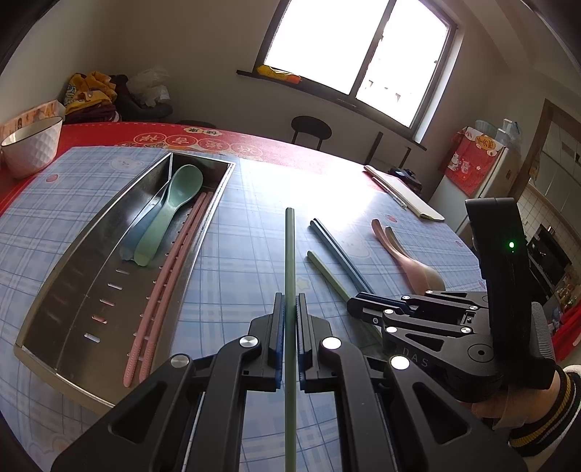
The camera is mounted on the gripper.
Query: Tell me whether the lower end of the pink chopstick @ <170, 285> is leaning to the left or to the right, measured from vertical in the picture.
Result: to the left
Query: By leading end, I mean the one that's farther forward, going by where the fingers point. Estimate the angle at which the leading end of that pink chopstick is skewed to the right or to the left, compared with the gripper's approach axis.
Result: 2 degrees to the left
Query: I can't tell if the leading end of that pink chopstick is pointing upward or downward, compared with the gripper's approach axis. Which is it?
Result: upward
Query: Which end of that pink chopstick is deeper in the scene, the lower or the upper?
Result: the upper end
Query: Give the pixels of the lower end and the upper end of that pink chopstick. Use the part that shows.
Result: <142, 383> and <211, 192>
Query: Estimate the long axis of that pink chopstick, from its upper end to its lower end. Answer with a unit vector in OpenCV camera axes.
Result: [0.04, 0.63, -0.78]
